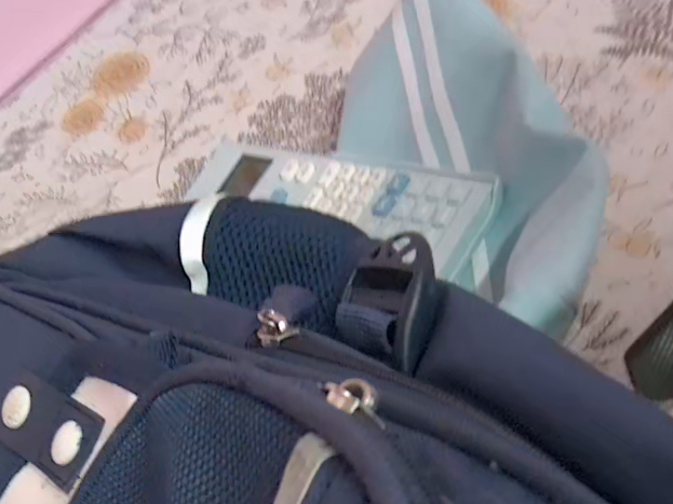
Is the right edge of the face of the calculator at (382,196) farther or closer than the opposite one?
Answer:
closer
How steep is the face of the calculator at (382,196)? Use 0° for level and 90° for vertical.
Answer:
7°
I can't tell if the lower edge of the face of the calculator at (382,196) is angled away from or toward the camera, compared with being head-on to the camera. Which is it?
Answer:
toward the camera
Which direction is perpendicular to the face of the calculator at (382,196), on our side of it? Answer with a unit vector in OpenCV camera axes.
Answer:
[-0.24, -0.74, -0.63]
